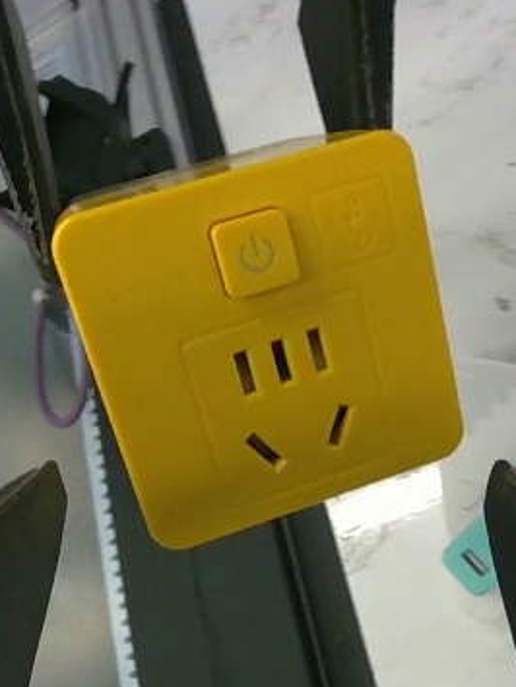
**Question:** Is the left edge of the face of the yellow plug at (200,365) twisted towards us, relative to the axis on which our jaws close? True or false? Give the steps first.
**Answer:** Normal (right, down, forward): [0.20, 0.20, -0.96]
Line between the fingertips: [1.00, -0.01, -0.03]
Result: True.

